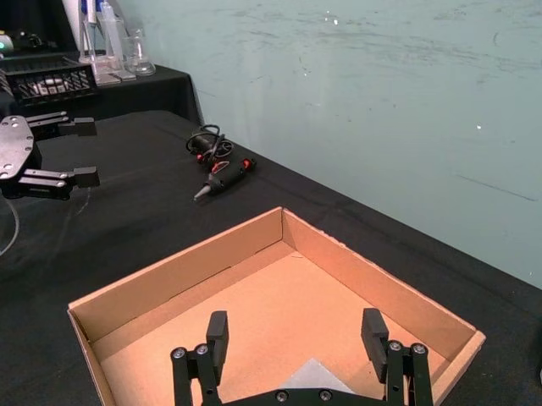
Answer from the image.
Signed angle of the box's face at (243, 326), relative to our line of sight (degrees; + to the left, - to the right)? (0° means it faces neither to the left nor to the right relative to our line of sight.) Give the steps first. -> Normal (right, down, forward): x=-0.01, y=-0.85, z=-0.53
Result: 5
